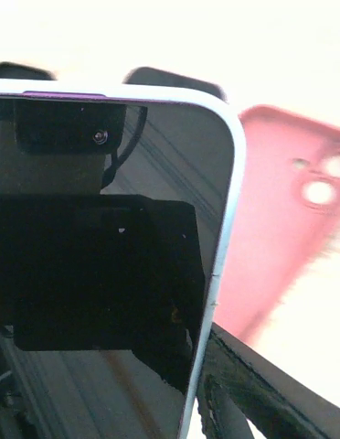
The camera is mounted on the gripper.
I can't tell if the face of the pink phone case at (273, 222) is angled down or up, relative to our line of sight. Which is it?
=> Up.
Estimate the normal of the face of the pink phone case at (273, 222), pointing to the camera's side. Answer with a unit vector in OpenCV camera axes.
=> x=-0.12, y=-0.26, z=-0.96
